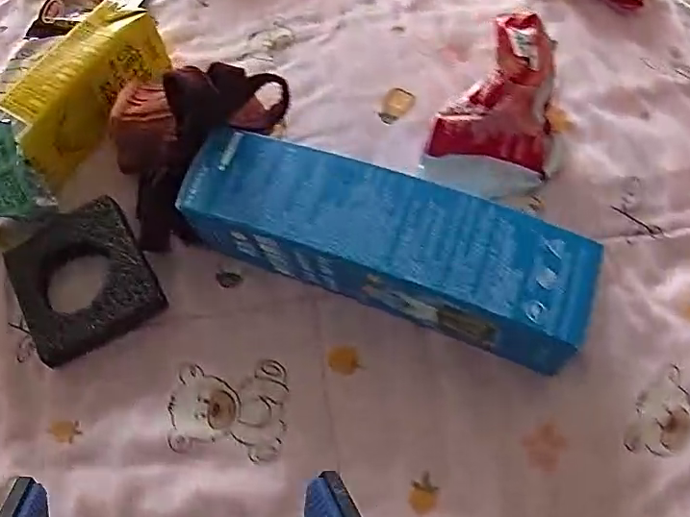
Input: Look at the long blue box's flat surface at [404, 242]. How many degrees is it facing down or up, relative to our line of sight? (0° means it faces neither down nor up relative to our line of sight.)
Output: 24 degrees up
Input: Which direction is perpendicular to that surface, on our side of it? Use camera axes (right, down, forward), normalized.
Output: x=-0.10, y=-0.39, z=-0.92
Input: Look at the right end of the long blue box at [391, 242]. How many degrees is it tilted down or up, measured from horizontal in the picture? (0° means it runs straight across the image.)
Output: 20 degrees down
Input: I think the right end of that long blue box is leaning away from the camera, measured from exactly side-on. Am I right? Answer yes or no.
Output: no
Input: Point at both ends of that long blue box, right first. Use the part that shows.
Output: [590, 322] and [183, 176]
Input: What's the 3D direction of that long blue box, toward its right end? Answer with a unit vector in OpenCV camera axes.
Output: x=0.92, y=0.32, z=-0.23
